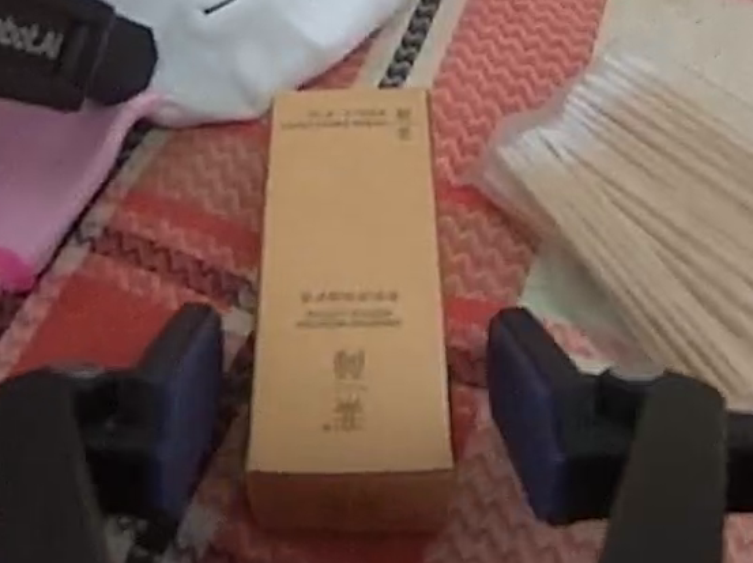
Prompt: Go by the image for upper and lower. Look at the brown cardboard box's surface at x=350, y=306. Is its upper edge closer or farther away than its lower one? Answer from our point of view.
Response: farther away

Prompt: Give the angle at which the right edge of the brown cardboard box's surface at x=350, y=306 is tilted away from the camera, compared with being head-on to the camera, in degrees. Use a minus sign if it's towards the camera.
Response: -3

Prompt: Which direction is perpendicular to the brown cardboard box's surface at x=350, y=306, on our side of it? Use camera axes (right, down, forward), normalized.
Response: x=-0.03, y=-0.56, z=-0.83

